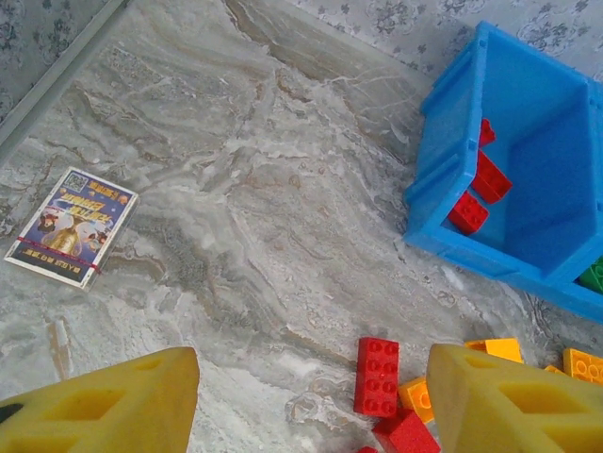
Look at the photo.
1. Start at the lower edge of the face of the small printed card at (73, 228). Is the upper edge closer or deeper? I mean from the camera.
deeper
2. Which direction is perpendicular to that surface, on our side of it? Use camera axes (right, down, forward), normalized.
x=0.28, y=-0.34, z=-0.90
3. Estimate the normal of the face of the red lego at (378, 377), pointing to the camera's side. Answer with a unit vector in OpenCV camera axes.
x=0.22, y=-0.32, z=-0.92
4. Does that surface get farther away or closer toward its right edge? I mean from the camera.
farther away
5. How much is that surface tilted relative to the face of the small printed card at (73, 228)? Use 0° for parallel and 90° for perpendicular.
4°
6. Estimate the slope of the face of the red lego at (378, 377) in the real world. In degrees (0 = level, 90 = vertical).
4°
